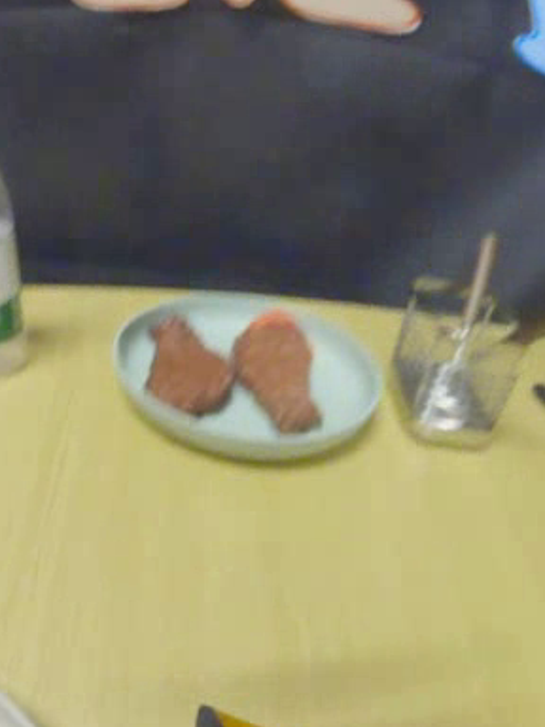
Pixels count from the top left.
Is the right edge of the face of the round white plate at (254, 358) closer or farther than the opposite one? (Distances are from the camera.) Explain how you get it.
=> Normal (right, down, forward): x=0.14, y=-0.82, z=-0.56
Result: farther
